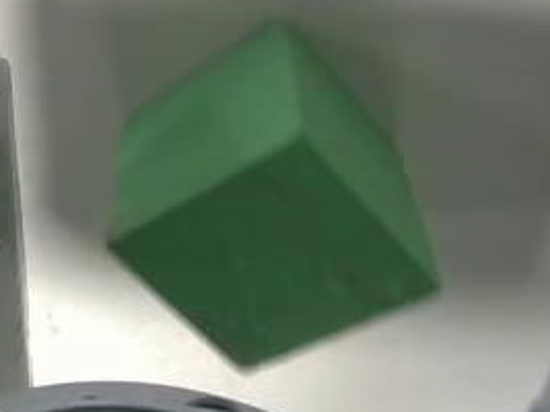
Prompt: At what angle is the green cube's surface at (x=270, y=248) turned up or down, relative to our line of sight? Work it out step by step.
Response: Normal (right, down, forward): (0.08, 0.60, -0.80)
Result: 40 degrees down

